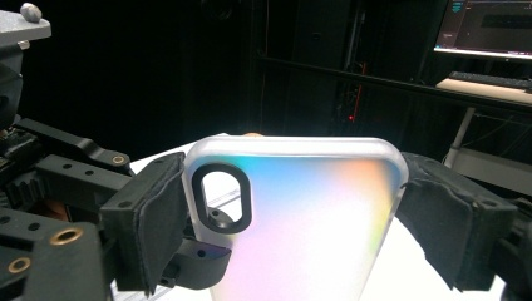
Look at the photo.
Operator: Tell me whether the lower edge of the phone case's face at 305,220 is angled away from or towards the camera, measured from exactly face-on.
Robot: Away from the camera.
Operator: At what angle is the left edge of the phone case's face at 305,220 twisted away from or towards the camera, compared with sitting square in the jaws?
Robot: 3 degrees away from the camera.
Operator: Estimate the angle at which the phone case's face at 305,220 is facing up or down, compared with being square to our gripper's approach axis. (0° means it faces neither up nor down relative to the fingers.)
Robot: 10 degrees down.
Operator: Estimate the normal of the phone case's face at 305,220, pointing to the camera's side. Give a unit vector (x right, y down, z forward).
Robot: x=-0.05, y=0.46, z=-0.88
